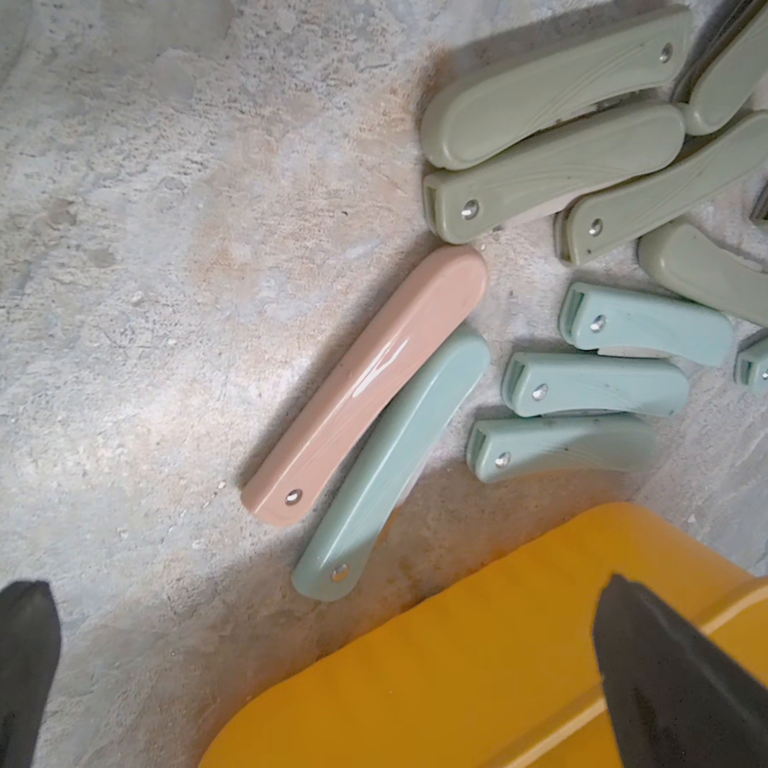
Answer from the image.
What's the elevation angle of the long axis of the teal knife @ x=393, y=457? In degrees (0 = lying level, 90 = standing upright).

0 degrees.

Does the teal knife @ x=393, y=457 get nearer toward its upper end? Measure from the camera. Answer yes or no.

Yes.

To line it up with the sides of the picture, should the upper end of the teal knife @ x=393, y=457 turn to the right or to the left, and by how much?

Turn it to the left by 32 degrees.

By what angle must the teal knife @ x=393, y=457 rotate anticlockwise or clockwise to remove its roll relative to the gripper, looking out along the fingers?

Turn it anticlockwise by 35 degrees.

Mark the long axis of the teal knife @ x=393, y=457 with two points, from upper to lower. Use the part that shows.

x=472, y=329 and x=306, y=598

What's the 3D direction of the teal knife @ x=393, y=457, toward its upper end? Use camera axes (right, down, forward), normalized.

[0.55, -0.82, -0.16]

